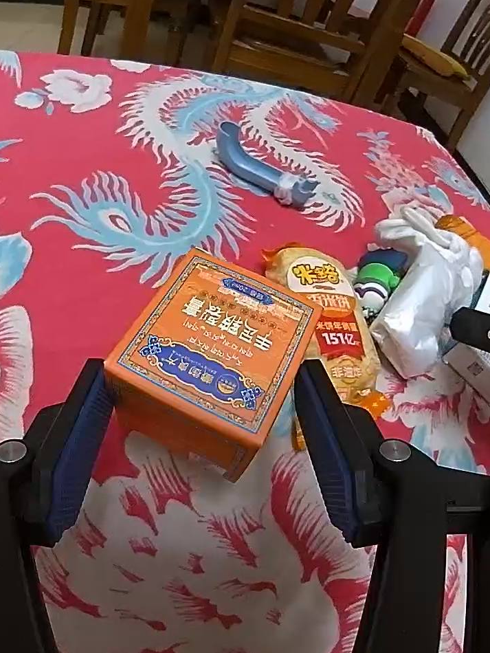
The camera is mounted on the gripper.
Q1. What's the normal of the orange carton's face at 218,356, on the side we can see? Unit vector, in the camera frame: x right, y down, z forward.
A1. [0.18, -0.51, -0.84]

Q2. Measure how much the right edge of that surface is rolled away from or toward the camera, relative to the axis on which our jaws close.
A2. 5 degrees away from the camera

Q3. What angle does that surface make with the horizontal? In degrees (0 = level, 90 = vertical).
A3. 9 degrees

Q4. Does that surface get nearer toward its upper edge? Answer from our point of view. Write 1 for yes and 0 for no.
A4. 0

